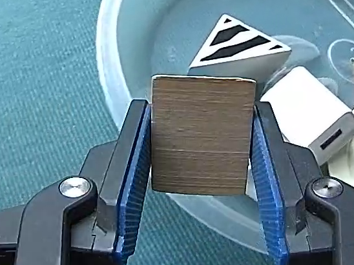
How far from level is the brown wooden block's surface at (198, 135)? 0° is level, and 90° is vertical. 51°
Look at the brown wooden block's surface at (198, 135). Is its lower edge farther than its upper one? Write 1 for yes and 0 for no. 1
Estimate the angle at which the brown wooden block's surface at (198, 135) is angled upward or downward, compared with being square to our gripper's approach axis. upward by 9°
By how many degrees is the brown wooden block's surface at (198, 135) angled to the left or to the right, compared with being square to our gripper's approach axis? to the left by 1°
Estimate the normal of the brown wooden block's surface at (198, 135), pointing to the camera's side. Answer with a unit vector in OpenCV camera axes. (-0.06, 0.42, -0.91)
